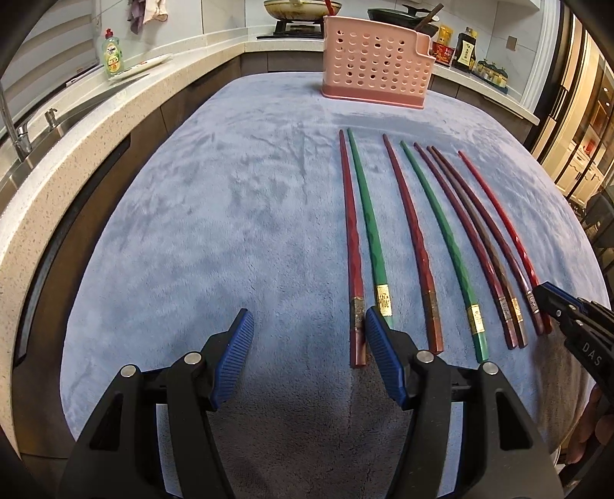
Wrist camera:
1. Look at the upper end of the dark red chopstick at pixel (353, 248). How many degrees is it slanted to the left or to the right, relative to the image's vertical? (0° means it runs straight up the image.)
4 degrees left
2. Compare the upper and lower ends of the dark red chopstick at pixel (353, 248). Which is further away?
Upper
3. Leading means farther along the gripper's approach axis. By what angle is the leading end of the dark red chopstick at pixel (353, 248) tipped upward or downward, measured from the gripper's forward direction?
39 degrees up
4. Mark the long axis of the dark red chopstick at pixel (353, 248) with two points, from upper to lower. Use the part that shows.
(340, 129) and (357, 367)
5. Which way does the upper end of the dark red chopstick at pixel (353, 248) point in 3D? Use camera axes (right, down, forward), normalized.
[0.06, -0.81, 0.58]
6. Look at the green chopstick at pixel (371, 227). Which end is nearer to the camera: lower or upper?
Lower
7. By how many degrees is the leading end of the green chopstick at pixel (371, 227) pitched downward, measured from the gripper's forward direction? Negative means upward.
-39
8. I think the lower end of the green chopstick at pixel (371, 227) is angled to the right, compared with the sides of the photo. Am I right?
Yes
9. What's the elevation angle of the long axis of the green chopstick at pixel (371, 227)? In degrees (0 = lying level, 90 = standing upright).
1 degree
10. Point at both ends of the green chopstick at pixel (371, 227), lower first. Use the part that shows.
(386, 326) and (348, 128)
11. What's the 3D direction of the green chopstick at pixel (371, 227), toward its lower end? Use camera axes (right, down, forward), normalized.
[-0.02, 0.82, -0.58]
